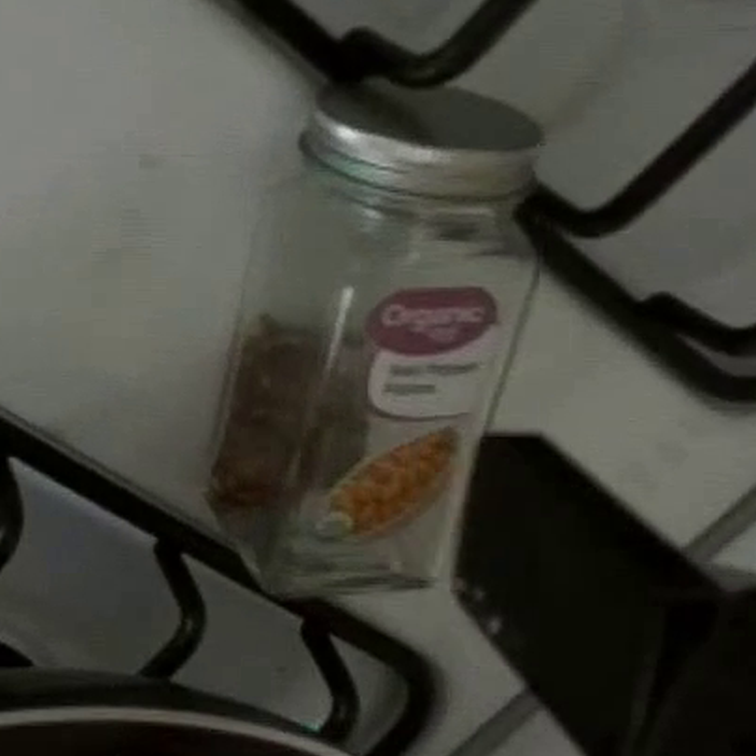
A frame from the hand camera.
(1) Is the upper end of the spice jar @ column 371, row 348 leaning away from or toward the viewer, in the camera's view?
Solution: Toward.
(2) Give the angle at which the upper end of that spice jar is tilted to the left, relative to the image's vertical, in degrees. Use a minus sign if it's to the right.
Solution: -12
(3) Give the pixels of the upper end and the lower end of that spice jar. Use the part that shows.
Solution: column 427, row 85 and column 316, row 605
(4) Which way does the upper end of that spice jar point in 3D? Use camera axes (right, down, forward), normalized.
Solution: x=0.19, y=-0.88, z=-0.43
